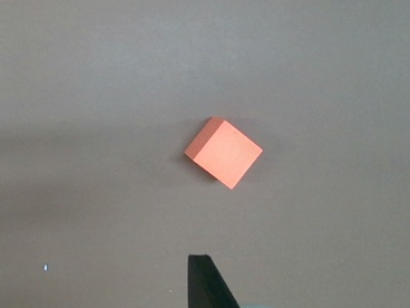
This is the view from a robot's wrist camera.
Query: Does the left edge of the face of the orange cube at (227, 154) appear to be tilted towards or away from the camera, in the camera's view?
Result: Towards
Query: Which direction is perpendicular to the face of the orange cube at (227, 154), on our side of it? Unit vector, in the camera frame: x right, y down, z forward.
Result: (0.19, 0.12, -0.98)
